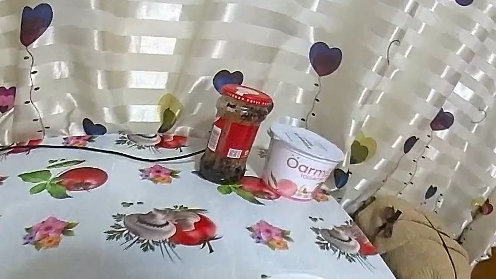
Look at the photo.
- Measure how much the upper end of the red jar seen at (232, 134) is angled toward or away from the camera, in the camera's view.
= Toward the camera by 19°
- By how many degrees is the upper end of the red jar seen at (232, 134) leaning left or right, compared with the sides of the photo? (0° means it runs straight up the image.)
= Right by 17°
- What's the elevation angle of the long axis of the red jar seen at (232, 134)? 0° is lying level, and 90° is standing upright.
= 88°
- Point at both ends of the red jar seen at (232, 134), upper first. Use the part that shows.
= (248, 87) and (218, 183)
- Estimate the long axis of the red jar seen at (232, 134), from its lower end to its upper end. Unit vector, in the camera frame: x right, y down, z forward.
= (0.27, -0.90, -0.33)
